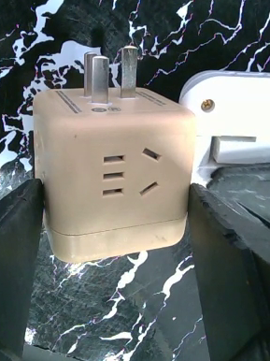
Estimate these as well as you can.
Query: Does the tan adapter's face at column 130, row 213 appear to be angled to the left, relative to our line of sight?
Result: No
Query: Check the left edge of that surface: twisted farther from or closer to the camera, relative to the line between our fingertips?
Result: Closer
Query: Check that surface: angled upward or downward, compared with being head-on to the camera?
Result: Down
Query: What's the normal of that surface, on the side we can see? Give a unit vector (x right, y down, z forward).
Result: x=0.35, y=0.39, z=-0.85
